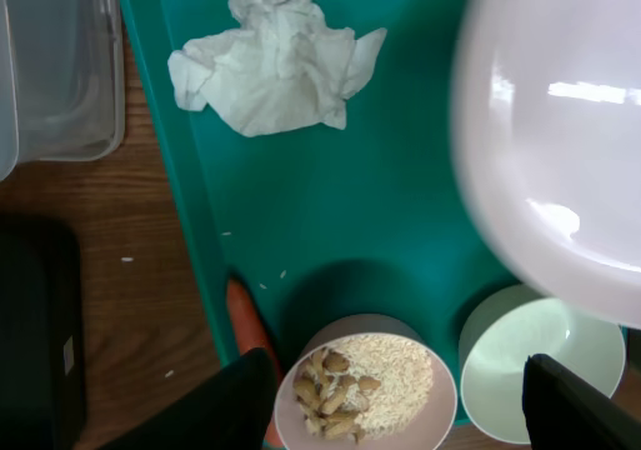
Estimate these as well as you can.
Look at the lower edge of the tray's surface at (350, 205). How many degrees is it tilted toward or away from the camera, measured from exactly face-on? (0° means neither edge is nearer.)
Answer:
Away from the camera by 13°
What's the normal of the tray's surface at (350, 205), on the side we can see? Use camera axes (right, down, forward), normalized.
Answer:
[-0.06, 0.28, -0.96]
